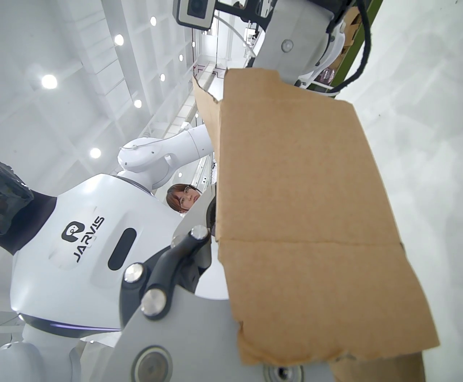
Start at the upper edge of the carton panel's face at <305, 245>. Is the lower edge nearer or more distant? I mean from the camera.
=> Nearer.
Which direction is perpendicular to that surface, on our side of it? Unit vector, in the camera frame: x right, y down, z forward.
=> (0.06, -0.47, -0.88)
